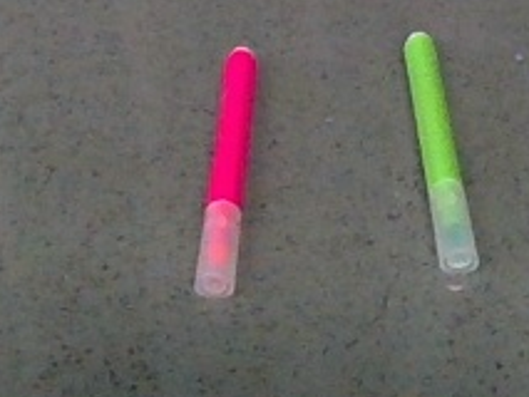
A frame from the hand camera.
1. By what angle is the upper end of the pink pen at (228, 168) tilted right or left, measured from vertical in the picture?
7 deg right
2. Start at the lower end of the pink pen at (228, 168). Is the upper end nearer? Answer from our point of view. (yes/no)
no
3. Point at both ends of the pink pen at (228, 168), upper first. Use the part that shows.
(243, 47) and (213, 297)
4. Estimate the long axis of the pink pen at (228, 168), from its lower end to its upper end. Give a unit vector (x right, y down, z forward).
x=0.06, y=-0.76, z=0.65
